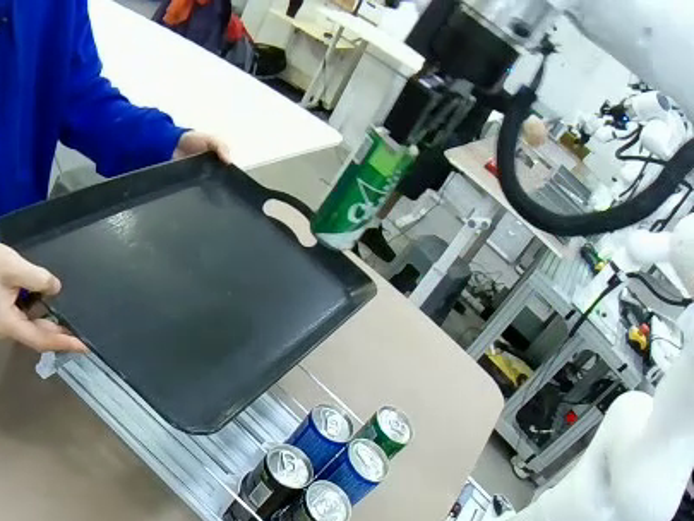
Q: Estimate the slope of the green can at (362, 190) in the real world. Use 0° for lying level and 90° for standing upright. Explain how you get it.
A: Ends: lower (327, 244); upper (397, 136)
Axis, upper to lower (right, down, forward): (-0.48, 0.68, 0.56)
Up: (0.49, -0.73, -0.47)
Result: 84 degrees.
